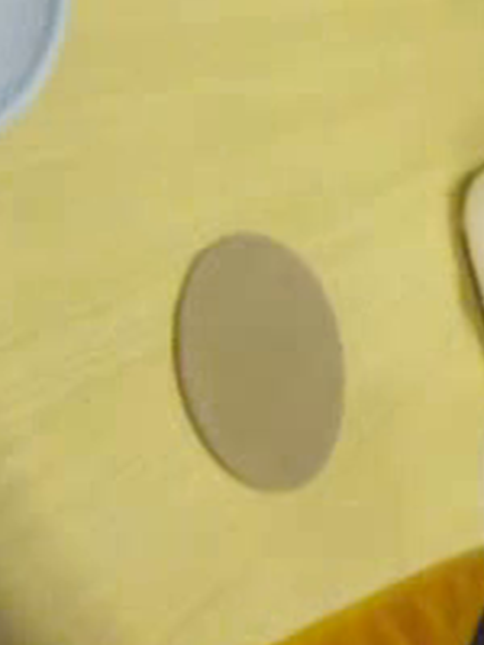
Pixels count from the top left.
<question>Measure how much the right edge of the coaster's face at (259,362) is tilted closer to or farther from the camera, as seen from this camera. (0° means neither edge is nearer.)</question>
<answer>Farther by 54 degrees.</answer>
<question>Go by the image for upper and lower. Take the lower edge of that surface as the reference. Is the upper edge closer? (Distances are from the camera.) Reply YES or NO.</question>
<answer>NO</answer>
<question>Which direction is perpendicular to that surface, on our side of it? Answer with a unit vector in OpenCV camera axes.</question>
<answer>(0.79, -0.13, -0.60)</answer>
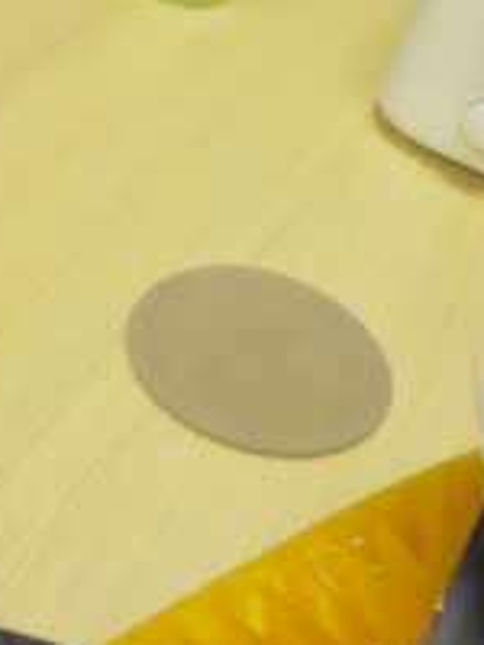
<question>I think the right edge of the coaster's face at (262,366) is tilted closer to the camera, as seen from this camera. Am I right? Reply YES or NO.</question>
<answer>NO</answer>
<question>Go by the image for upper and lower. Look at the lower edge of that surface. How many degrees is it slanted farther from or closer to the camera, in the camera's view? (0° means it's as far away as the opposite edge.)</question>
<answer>Closer by 43 degrees.</answer>
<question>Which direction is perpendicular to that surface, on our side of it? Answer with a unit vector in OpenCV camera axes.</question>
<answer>(0.19, -0.70, -0.69)</answer>
